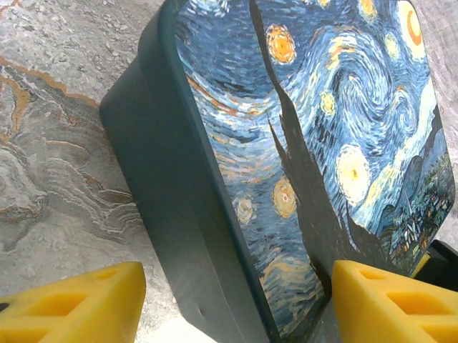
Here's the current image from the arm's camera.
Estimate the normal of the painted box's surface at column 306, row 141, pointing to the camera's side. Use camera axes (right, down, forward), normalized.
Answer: (0.59, -0.08, -0.80)
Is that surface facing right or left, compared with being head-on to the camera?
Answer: Right.
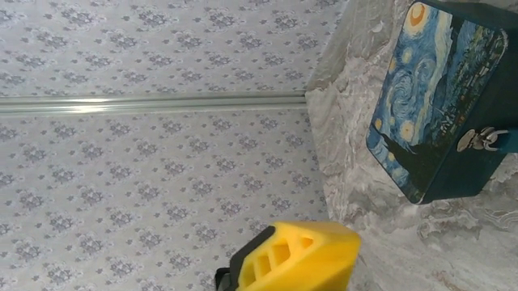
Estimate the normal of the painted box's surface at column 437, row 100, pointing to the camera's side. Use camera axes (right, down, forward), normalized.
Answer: (-0.98, 0.06, -0.21)
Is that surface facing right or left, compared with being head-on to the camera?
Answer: Left.
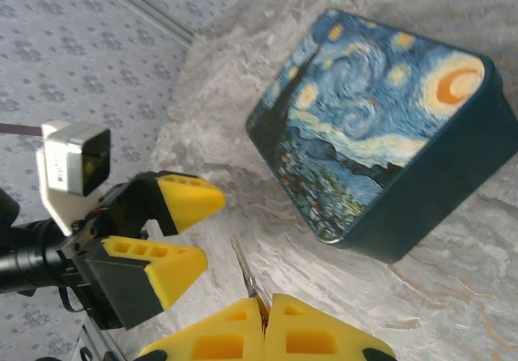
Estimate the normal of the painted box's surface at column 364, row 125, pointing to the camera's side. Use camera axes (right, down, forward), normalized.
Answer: (-0.75, -0.34, -0.58)
